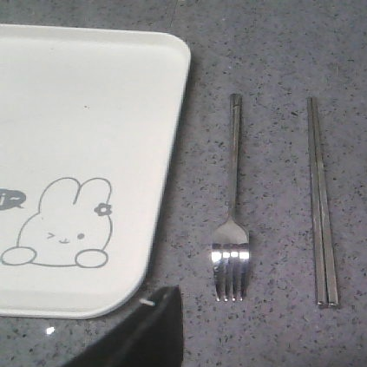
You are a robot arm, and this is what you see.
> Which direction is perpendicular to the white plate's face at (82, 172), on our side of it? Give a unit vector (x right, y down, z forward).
(-0.14, -0.59, -0.80)
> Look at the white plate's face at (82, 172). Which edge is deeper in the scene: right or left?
The left edge
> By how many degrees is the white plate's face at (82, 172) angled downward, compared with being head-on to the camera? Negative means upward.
-39
